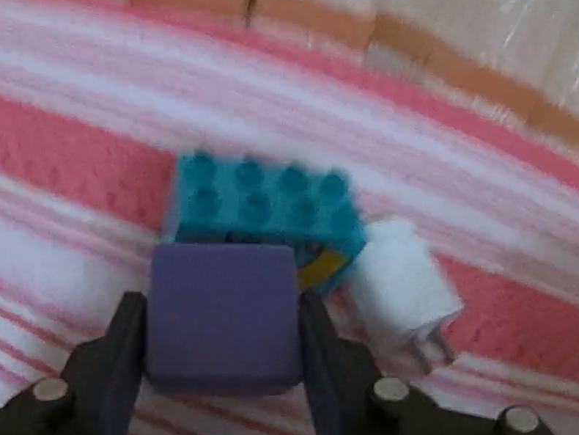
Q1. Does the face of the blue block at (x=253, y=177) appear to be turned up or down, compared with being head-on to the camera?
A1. Up

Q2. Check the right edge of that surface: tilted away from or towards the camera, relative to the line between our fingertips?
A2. Away

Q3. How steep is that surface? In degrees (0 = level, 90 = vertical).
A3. 7°

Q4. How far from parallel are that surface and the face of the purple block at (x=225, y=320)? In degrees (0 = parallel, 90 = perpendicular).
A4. 12°

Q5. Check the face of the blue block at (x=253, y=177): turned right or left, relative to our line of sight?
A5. Right

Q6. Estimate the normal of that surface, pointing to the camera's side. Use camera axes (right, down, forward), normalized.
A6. x=0.35, y=-0.55, z=-0.76

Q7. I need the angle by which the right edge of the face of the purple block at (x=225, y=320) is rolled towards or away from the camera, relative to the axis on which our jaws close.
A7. Away by 2°

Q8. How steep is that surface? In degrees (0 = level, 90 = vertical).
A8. 14°

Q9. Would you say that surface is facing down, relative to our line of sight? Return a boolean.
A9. False

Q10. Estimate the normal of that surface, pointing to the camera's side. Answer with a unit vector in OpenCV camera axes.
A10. x=0.18, y=-0.48, z=-0.86

